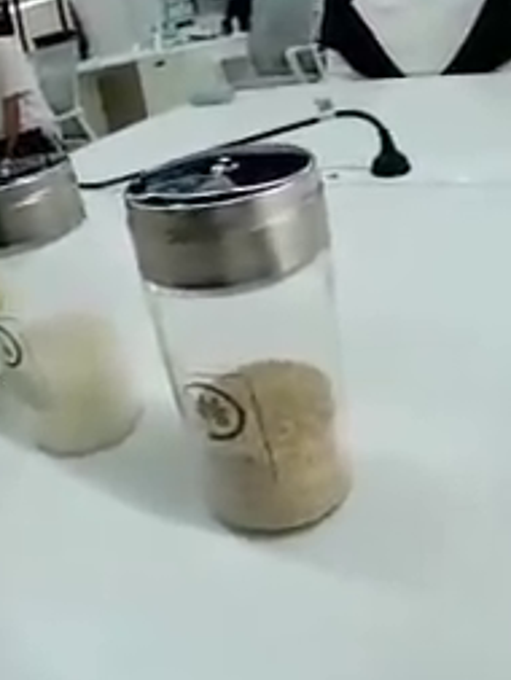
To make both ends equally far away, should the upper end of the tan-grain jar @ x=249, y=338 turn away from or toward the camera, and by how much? Turn it 33° away from the camera.
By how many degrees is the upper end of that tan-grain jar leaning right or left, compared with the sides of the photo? 10° left.
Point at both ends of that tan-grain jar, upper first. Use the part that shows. x=214, y=142 and x=283, y=533
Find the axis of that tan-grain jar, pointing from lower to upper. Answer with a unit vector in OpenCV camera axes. (-0.15, -0.86, -0.48)
